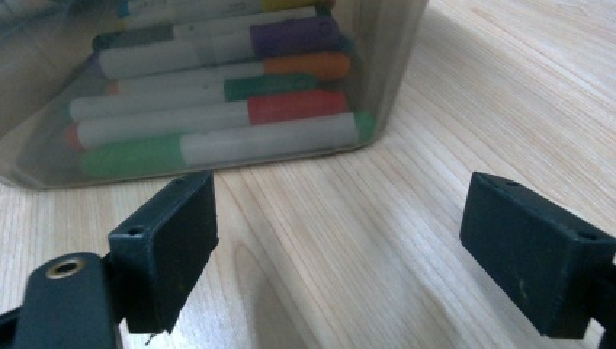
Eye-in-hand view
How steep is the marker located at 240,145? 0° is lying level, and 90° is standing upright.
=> 0 deg
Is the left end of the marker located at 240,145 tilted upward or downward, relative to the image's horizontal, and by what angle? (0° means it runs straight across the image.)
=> down by 8 deg
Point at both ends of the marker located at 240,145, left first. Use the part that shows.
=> 80,167 and 376,127
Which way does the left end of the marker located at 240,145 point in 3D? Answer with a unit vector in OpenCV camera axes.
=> (-0.99, 0.14, -0.04)
